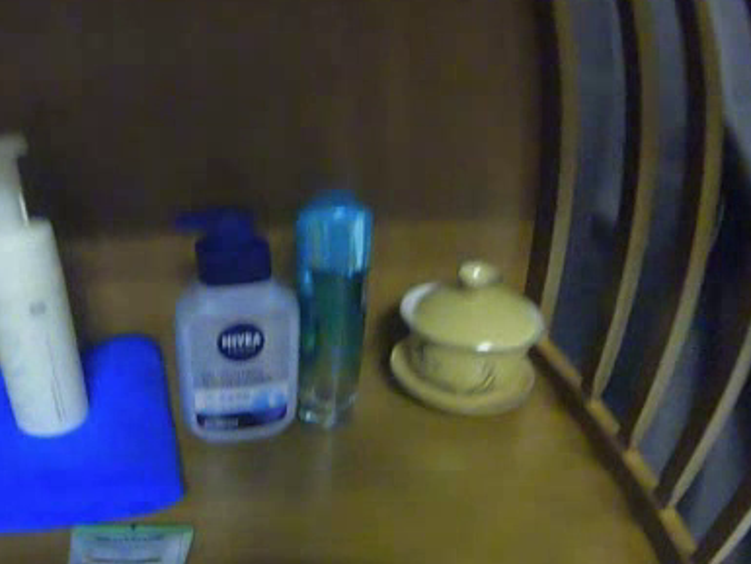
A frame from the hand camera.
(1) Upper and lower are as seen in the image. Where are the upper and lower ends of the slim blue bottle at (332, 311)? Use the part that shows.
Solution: (331, 193) and (326, 428)
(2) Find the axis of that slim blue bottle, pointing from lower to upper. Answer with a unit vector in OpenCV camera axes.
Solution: [0.06, -0.87, -0.48]
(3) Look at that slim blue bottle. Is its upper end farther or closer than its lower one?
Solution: Closer.
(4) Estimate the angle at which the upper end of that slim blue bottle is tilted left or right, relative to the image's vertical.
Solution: 1 deg right.
